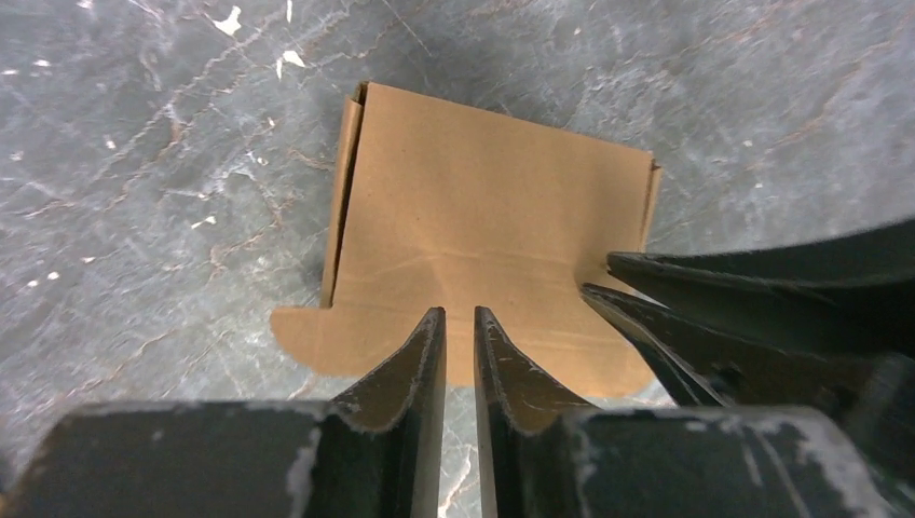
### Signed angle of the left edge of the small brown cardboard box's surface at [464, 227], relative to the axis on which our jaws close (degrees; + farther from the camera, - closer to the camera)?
-12

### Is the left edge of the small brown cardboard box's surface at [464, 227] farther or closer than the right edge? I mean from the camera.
Closer

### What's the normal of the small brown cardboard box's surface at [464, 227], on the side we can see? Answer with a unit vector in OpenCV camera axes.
x=0.20, y=0.04, z=-0.98

